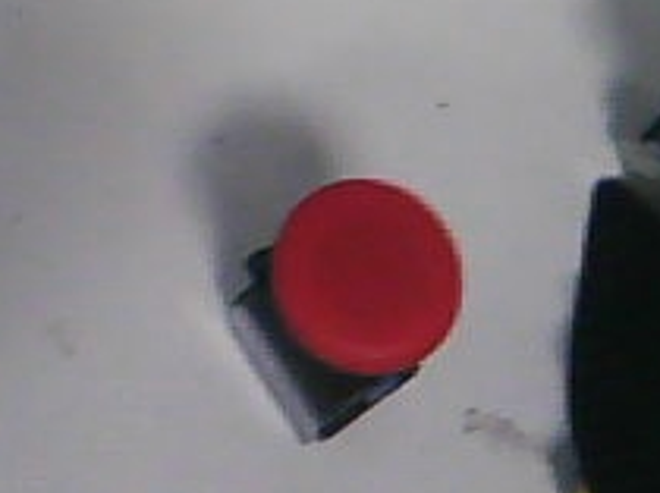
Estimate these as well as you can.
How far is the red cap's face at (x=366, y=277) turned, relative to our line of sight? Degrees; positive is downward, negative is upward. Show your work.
Normal (right, down, forward): x=0.18, y=-0.24, z=-0.95
Result: -13

